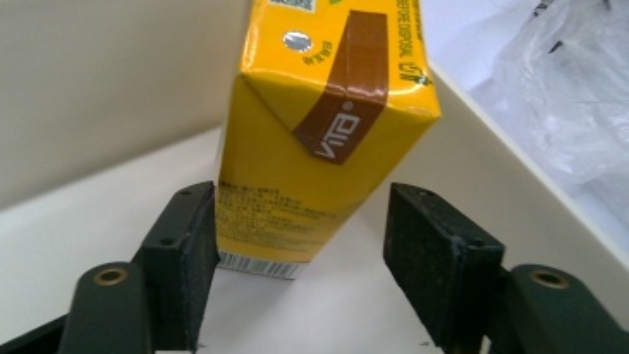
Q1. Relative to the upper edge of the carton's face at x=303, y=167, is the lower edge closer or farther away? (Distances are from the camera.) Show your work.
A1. Normal (right, down, forward): (-0.06, 0.82, -0.57)
Result: Farther away

